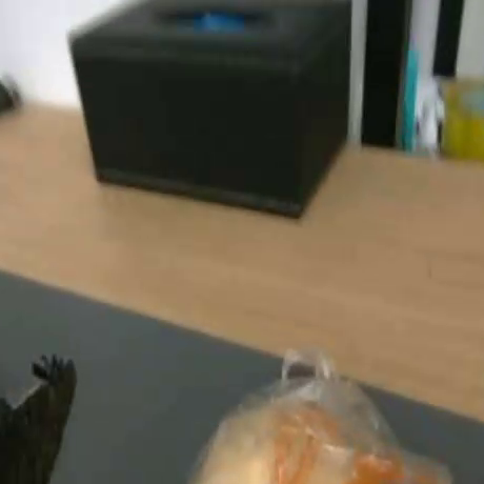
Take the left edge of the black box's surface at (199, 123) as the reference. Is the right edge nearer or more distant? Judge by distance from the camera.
Nearer.
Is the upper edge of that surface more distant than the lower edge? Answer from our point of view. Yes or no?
No.
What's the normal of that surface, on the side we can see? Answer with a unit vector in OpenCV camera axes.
(-0.44, 0.47, -0.76)
